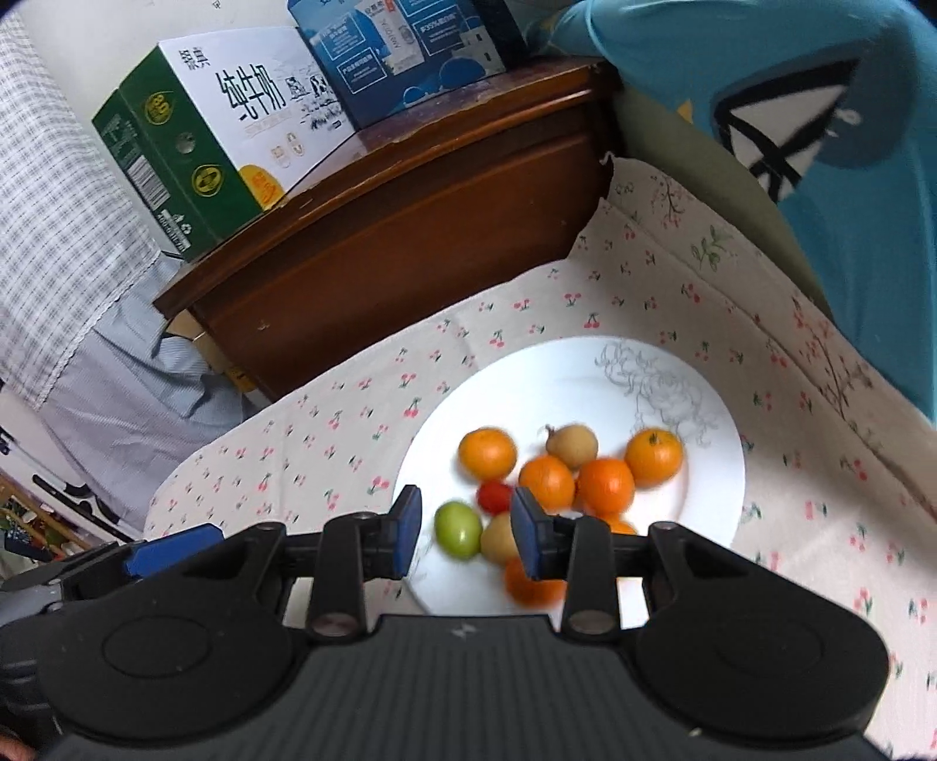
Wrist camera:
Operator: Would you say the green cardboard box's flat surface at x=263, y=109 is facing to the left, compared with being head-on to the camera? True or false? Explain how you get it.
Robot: Normal (right, down, forward): [0.93, -0.24, -0.29]
Result: False
